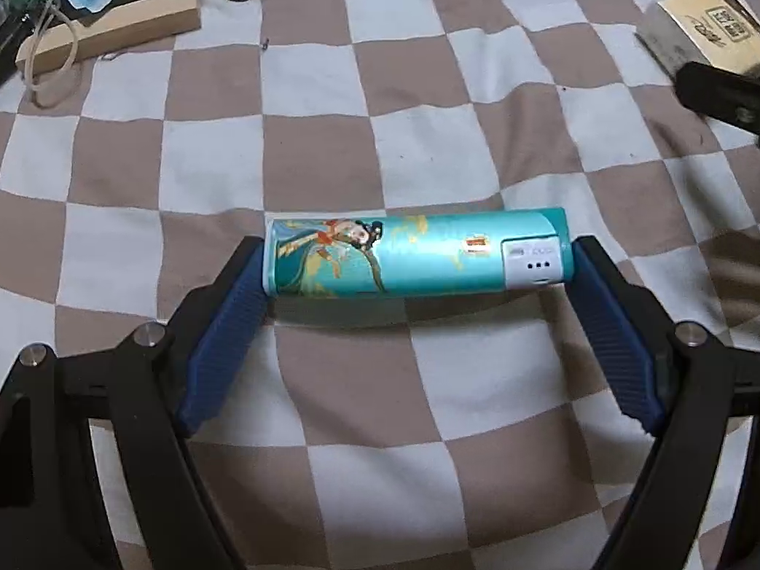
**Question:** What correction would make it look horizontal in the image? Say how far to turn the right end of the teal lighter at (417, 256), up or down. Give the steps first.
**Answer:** Ends: right (571, 243); left (263, 259)
Result: turn it down by 3°

